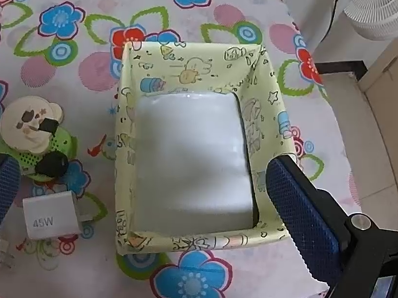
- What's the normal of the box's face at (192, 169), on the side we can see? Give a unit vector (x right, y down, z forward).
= x=0.17, y=-0.34, z=-0.93
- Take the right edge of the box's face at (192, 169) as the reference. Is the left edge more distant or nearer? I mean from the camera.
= Nearer.
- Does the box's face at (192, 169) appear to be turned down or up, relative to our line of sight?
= Up.
